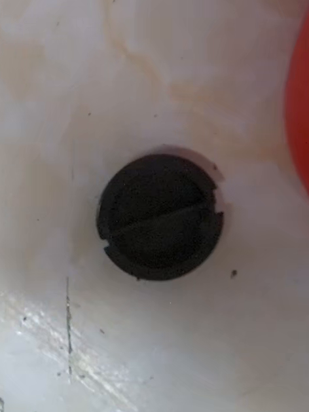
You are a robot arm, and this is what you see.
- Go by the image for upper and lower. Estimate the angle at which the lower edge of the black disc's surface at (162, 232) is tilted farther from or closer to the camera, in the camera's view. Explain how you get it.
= Normal (right, down, forward): x=0.23, y=0.07, z=-0.97
Result: farther by 7°
